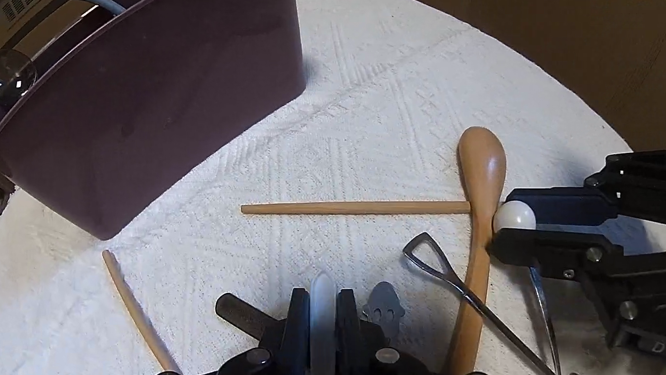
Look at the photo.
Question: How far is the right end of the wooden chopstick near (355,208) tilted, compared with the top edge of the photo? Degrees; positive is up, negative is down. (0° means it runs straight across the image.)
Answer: 0

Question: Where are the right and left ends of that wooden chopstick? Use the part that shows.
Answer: (470,207) and (240,209)

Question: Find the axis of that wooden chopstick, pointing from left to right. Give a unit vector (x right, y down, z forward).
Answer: (1.00, -0.02, -0.05)

